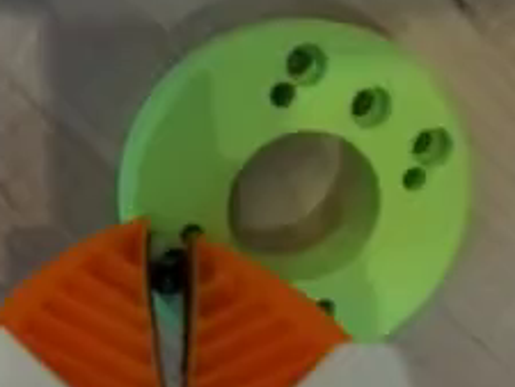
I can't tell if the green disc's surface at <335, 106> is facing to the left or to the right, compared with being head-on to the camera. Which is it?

right

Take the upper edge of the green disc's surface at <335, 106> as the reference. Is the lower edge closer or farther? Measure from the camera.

farther

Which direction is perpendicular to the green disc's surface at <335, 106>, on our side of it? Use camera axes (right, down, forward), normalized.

x=0.23, y=0.25, z=-0.94

